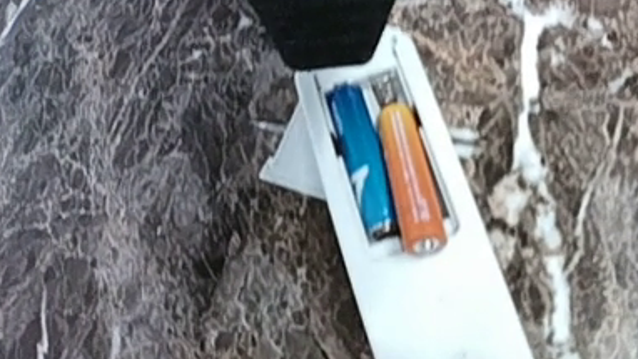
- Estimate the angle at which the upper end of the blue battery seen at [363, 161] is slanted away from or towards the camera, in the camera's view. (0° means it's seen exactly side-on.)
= 29 degrees away from the camera
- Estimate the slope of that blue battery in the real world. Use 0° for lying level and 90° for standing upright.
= 4 degrees
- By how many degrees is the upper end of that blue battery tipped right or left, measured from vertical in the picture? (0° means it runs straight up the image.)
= 16 degrees left
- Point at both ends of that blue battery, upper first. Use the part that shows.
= [342, 84] and [386, 237]
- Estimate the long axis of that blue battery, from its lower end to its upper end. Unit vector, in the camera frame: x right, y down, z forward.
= [-0.21, -0.86, 0.46]
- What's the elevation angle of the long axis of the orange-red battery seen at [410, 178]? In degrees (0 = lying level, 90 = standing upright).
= 8 degrees
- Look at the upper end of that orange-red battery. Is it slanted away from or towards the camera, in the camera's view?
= Away from the camera
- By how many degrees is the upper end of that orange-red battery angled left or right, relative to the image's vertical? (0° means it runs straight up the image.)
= 14 degrees left
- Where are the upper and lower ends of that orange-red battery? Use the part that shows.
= [392, 103] and [428, 253]
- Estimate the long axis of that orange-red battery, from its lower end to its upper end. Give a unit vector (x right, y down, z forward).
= [-0.13, -0.85, 0.51]
